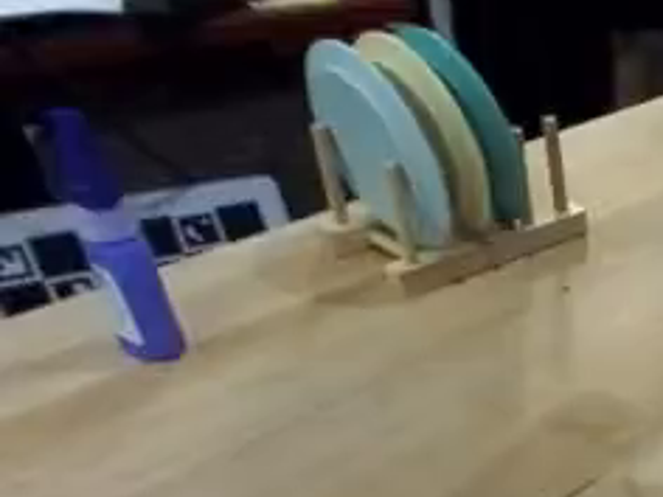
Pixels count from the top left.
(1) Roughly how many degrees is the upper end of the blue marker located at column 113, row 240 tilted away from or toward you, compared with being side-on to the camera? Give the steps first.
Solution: Ends: upper column 59, row 110; lower column 163, row 361
Axis, lower to upper (right, down, forward): x=-0.21, y=-0.93, z=-0.30
Result: Toward me by 16 degrees.
